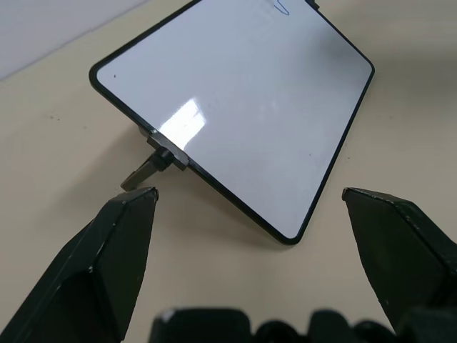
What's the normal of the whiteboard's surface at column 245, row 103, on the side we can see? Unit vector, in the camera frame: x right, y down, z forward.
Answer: (0.41, -0.31, -0.86)
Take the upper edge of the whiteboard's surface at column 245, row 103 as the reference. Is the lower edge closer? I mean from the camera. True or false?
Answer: True.
